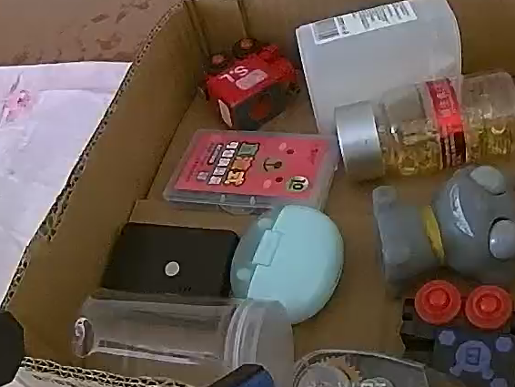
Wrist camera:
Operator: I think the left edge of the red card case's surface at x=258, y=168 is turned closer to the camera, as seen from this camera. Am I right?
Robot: no
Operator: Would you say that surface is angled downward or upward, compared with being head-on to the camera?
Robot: up
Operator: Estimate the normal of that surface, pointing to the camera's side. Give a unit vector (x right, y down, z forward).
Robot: [-0.20, -0.70, -0.68]
